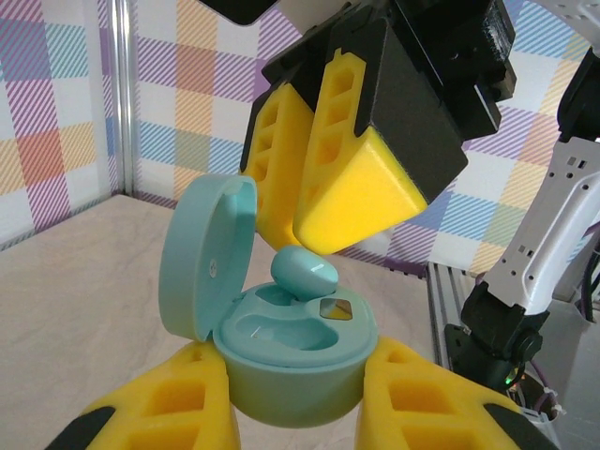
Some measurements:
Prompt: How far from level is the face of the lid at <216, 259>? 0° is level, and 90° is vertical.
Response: 85°

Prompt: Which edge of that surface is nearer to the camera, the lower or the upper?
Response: upper

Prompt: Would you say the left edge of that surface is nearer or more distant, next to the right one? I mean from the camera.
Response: nearer

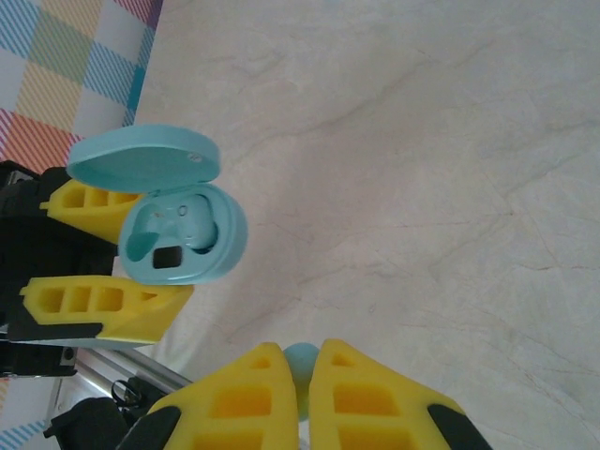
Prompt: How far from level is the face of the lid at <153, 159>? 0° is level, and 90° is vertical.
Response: 83°

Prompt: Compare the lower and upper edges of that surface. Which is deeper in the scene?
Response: lower

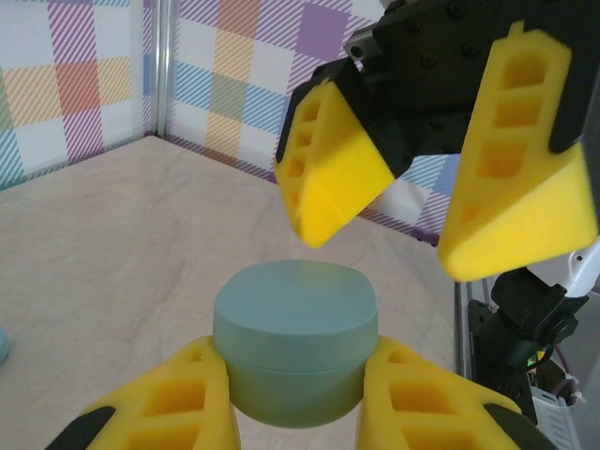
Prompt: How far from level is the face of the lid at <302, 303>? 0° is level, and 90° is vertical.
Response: 22°

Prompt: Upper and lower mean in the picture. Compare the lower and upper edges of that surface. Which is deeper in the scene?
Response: upper

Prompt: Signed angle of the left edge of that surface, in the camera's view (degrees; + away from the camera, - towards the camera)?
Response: -3

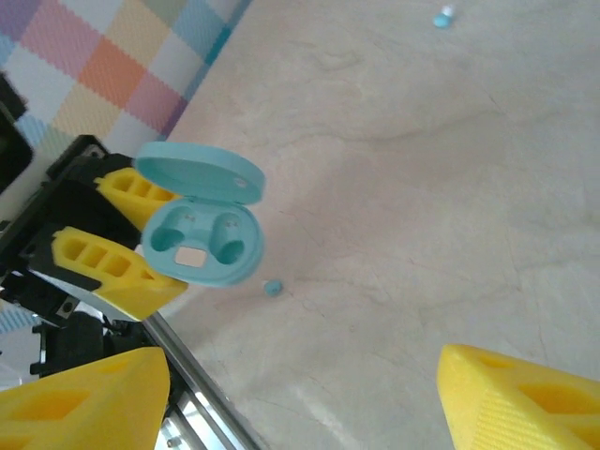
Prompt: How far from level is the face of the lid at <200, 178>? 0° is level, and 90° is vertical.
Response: 82°

